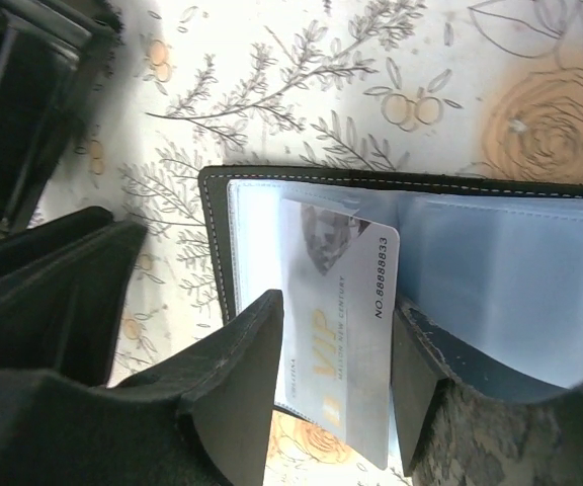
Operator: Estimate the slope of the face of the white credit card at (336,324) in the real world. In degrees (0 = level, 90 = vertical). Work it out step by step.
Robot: Normal (right, down, forward): x=-0.72, y=0.19, z=-0.67
Up: x=-0.53, y=0.22, z=-0.82
Result: 14 degrees
